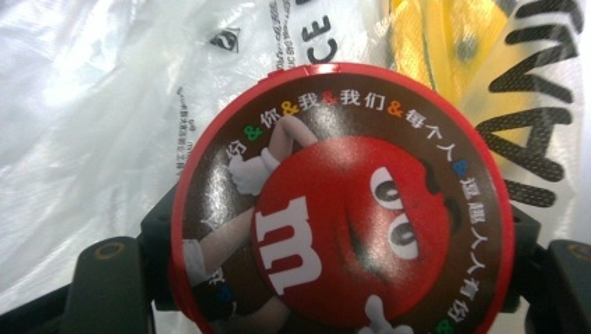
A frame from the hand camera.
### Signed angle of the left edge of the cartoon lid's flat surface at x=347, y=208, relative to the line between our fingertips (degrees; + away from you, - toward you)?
0

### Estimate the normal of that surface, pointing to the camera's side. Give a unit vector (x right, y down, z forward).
x=0.01, y=-0.10, z=-0.99

